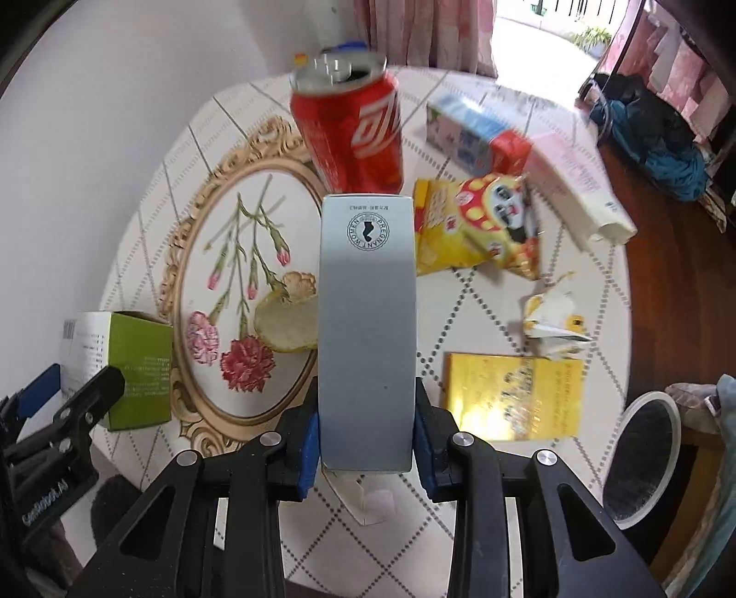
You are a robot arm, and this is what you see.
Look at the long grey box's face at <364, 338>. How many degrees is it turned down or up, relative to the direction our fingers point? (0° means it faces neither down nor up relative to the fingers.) 16 deg up
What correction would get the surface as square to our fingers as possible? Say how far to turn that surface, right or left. turn it 3 deg right
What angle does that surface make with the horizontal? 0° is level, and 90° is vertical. 13 deg
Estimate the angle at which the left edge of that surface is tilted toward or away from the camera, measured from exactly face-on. 3 deg away from the camera
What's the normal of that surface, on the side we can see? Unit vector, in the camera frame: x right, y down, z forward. (-0.04, -0.07, -1.00)
